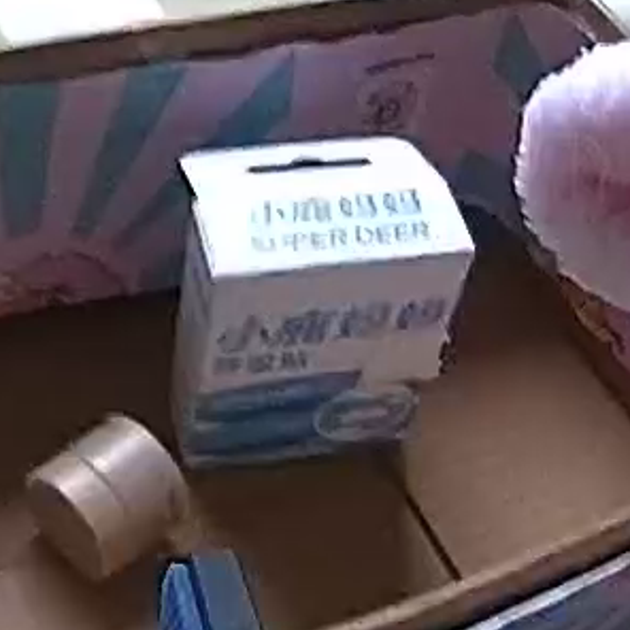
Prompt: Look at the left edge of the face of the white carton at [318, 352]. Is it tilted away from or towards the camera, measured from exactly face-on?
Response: Towards the camera.

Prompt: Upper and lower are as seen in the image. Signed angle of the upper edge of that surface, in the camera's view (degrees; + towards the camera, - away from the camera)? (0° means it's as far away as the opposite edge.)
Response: 53

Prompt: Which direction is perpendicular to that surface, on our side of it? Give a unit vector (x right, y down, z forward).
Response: (0.25, 0.76, -0.60)

